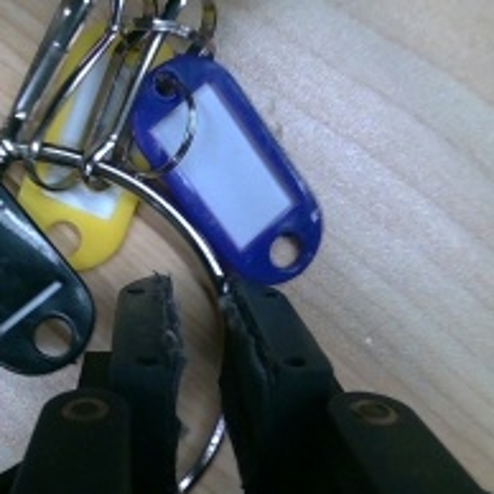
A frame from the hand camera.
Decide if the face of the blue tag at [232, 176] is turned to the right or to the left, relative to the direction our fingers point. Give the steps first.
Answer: Normal (right, down, forward): [0.31, 0.14, -0.94]
Fingers: [-0.17, -0.21, 0.96]
Result: To the right
